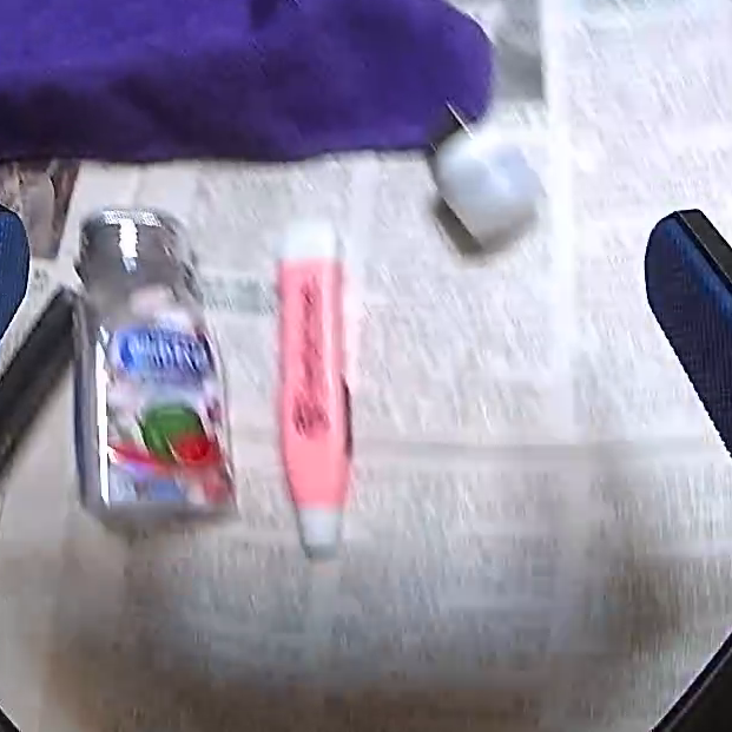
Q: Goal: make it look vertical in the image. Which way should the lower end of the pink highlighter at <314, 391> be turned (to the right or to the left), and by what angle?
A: Turn it left by 2°.
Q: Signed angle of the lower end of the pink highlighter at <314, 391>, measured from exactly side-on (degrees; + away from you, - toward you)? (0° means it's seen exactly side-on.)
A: -7
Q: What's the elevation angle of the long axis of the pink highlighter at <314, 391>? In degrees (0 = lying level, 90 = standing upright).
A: 2°.
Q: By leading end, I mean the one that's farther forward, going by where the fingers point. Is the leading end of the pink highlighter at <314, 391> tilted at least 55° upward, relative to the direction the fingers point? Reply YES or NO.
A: NO
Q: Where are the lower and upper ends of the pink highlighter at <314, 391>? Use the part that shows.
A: <322, 558> and <309, 222>
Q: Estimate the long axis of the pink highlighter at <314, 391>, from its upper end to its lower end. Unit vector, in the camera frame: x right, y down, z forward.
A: [0.06, 0.99, -0.14]
